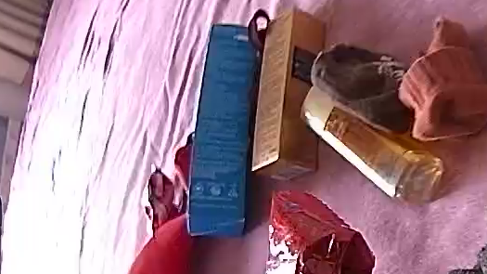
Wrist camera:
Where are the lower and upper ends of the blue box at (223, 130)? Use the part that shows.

(214, 236) and (239, 25)

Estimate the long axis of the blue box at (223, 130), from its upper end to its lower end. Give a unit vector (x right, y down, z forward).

x=-0.08, y=0.89, z=-0.45

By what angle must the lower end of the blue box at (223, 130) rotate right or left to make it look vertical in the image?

turn it 7° right

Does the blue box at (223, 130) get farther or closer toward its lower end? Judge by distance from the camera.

closer

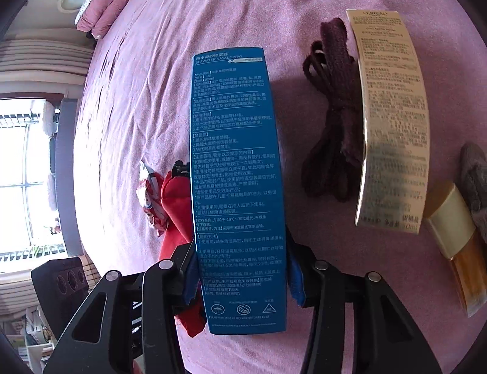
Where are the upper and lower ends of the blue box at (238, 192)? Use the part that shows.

(229, 48) and (249, 335)

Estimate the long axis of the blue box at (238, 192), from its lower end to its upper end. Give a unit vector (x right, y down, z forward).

x=-0.07, y=-1.00, z=0.05

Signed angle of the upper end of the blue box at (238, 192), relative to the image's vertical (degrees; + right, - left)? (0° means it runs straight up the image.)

-4

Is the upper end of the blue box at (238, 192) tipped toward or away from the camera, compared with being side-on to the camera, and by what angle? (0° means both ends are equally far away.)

3° away

